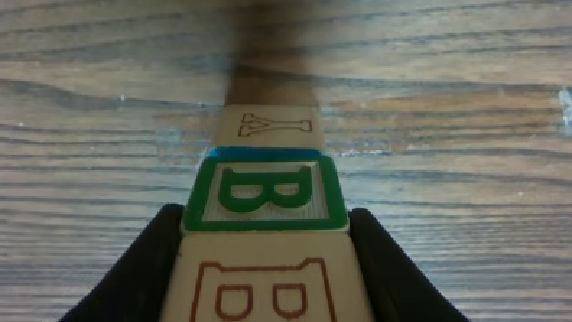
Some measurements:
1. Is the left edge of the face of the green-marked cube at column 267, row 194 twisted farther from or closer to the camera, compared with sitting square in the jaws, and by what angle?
Closer by 2 degrees.
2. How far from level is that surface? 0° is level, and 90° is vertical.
86 degrees.
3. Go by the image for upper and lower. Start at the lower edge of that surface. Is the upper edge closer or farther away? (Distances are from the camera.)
Farther away.
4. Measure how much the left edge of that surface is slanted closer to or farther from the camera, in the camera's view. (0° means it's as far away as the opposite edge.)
Closer by 3 degrees.
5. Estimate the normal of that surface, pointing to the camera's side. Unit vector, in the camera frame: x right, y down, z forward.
x=0.04, y=-0.86, z=-0.51
